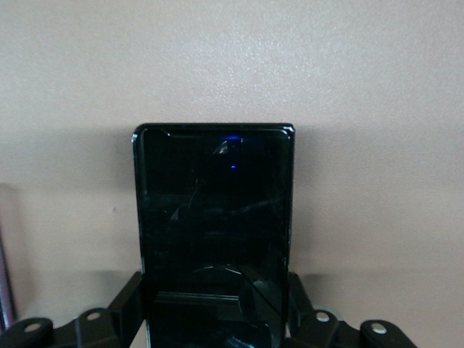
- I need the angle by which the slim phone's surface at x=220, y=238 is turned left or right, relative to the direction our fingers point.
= left by 2°
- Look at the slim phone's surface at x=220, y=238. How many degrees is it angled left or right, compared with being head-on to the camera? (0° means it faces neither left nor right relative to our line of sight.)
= left by 5°
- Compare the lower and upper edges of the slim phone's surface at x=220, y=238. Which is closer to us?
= upper
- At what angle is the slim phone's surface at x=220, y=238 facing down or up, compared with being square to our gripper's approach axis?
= down by 6°
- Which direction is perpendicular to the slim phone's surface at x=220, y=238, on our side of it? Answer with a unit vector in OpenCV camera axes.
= x=-0.05, y=0.18, z=-0.98
